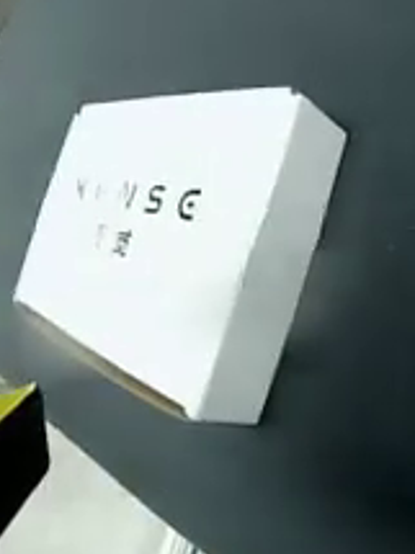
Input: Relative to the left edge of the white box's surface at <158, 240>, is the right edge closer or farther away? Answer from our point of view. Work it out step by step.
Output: Normal (right, down, forward): x=-0.68, y=-0.22, z=-0.70
Result: closer
